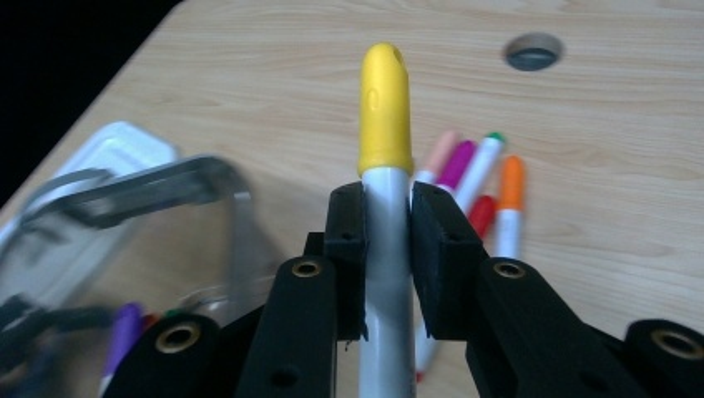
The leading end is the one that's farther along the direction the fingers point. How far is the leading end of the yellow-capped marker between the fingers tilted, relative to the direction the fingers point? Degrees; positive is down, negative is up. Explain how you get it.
Ends: upper (385,43); lower (384,175)
Axis, lower to upper (right, down, forward): x=0.02, y=-0.98, z=0.21
Fingers: x=-0.01, y=-0.31, z=0.95
Result: -60
